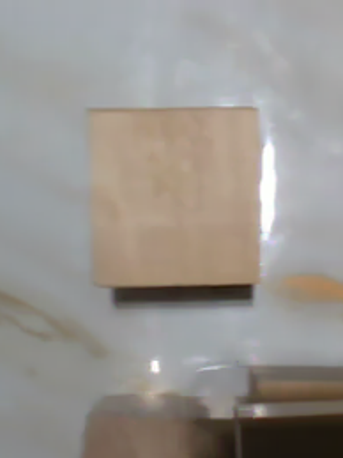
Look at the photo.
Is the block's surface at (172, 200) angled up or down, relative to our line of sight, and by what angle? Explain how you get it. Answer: Normal (right, down, forward): x=-0.03, y=-0.08, z=-1.00
Result: up by 6°
